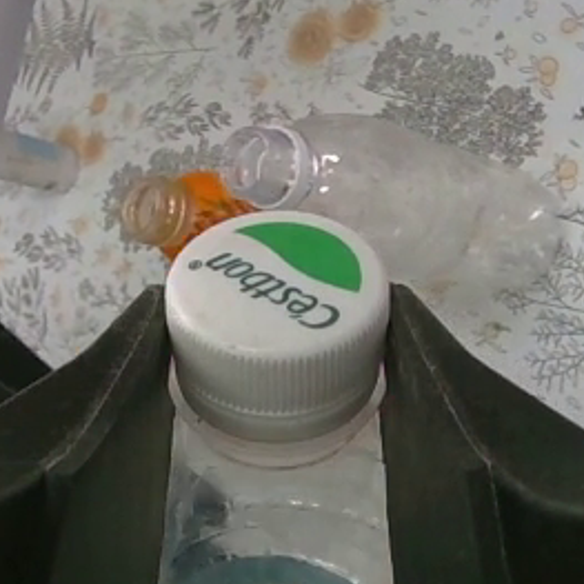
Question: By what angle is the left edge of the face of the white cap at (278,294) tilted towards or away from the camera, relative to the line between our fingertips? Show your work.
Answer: Normal (right, down, forward): x=0.01, y=-0.72, z=-0.69
Line between the fingertips: x=1.00, y=0.00, z=0.00
Result: 1° towards

